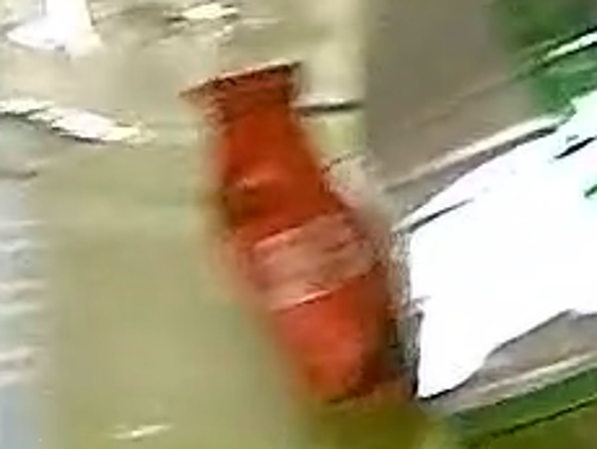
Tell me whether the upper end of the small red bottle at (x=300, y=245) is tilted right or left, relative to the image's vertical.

left

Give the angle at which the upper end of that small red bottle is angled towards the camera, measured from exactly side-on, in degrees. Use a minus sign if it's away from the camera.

-9

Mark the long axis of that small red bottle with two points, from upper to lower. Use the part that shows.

(x=226, y=74) and (x=377, y=416)

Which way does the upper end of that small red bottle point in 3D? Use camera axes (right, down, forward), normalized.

(-0.40, -0.90, 0.16)

